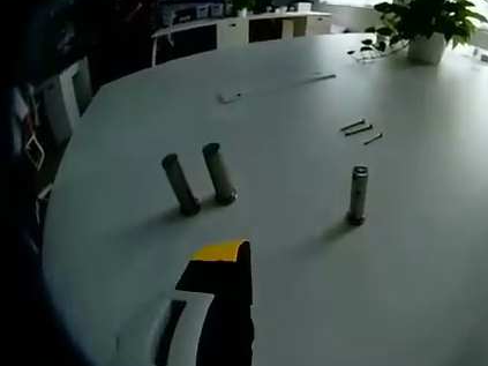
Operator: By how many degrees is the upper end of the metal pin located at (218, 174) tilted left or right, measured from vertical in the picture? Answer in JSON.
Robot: {"direction": "left", "degrees": 19}
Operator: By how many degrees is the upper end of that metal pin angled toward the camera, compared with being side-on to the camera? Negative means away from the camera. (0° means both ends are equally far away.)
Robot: 37
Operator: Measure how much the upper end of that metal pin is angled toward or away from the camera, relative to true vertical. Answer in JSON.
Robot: {"direction": "away", "degrees": 1}
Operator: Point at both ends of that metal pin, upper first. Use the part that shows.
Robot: (208, 143) and (230, 204)
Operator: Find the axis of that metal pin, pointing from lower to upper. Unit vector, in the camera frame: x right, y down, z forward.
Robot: [-0.23, -0.73, -0.64]
